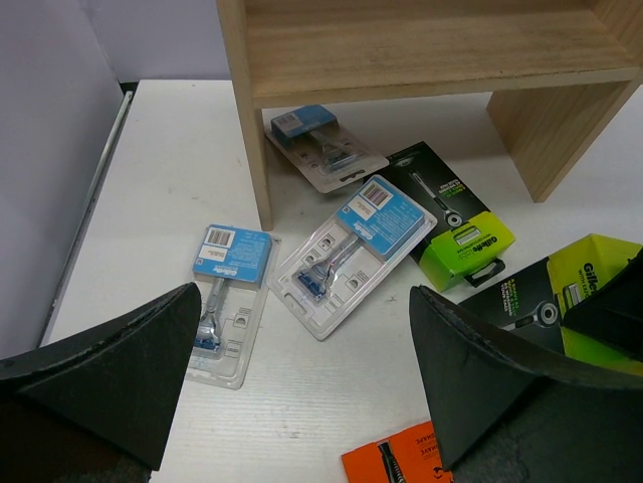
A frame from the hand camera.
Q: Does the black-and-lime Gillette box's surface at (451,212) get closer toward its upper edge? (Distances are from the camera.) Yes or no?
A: No
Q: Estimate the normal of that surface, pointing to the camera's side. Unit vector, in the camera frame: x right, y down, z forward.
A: (0.01, -0.50, -0.86)
